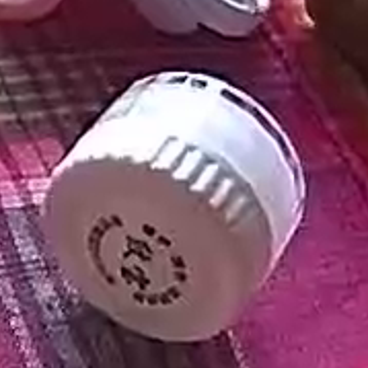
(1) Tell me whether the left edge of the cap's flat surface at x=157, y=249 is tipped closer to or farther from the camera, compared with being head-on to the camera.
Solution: farther
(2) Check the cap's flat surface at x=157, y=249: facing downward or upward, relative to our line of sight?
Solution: down
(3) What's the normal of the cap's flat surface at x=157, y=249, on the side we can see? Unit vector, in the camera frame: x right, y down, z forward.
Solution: x=-0.40, y=0.57, z=-0.71
